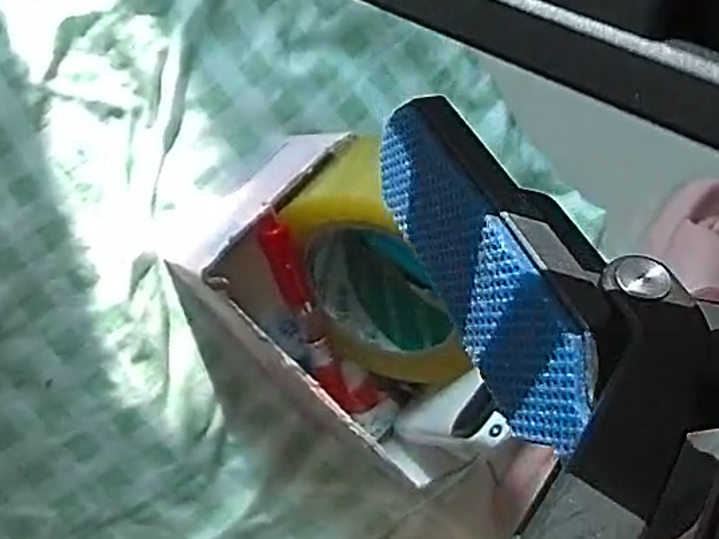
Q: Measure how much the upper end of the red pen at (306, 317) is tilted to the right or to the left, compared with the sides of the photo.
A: left by 21 deg
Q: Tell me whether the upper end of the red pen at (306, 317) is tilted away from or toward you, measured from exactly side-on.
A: toward
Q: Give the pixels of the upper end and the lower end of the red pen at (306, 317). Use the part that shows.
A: (265, 214) and (345, 419)
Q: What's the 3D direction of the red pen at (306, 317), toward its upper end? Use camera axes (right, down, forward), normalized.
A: x=-0.28, y=-0.75, z=-0.60
